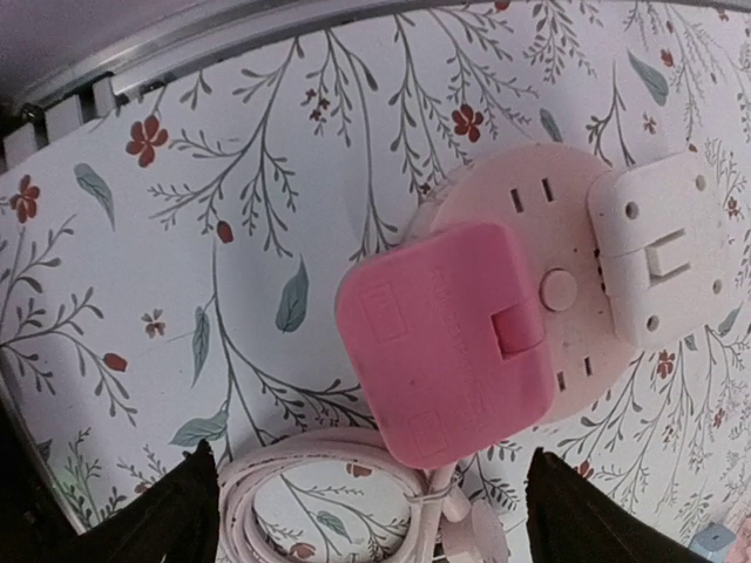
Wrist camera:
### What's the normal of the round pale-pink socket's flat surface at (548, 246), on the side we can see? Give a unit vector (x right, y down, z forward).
[0.13, 0.12, -0.98]

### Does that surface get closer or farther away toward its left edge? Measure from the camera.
Closer.

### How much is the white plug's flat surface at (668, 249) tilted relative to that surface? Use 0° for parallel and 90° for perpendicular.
8°.

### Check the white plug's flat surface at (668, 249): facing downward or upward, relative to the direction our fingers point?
Up.

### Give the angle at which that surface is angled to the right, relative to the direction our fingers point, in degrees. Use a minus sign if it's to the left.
0

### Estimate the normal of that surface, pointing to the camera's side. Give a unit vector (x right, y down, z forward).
[0.00, 0.17, -0.99]

